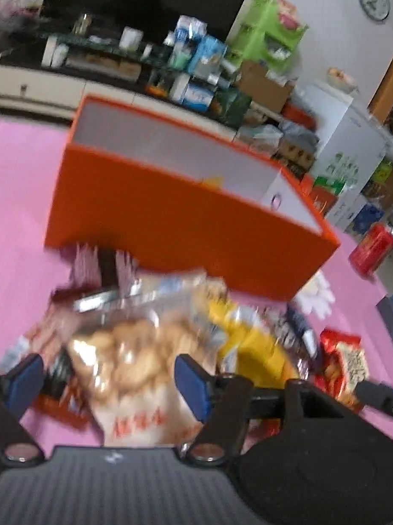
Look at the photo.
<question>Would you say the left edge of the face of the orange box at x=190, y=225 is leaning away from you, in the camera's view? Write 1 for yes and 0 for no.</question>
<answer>0</answer>
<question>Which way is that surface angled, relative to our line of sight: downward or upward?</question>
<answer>downward</answer>
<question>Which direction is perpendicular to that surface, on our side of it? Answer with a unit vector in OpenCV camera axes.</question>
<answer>x=0.17, y=0.69, z=-0.70</answer>
